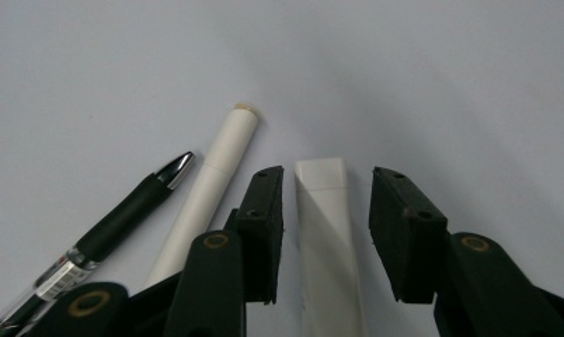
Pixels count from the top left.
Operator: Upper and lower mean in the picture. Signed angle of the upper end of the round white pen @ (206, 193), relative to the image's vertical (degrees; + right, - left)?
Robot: 28
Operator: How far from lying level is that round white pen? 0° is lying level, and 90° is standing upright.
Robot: 2°
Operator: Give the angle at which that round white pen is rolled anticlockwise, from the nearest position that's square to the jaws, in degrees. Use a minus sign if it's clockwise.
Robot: -28
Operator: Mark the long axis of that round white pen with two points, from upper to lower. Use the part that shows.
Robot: (252, 107) and (153, 290)
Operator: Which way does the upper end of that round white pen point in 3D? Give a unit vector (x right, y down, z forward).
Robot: x=0.44, y=-0.88, z=0.18
